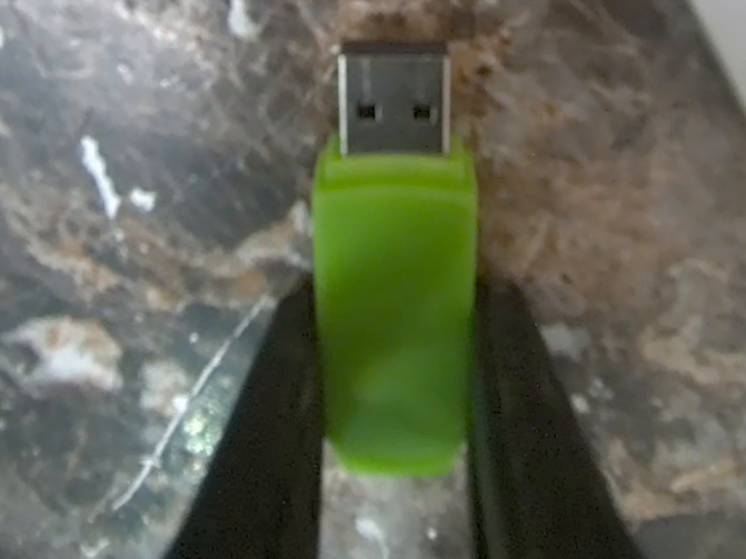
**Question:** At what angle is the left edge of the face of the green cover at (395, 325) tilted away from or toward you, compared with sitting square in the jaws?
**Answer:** Toward me by 1°.

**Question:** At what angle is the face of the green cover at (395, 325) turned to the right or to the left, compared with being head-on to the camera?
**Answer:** 0°.

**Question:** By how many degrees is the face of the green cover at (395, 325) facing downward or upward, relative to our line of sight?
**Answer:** Downward by 40°.

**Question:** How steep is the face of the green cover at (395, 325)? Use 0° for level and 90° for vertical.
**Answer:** 5°.

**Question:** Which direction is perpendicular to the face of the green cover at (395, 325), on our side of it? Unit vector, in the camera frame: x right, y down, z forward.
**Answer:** (-0.03, 0.61, -0.79)

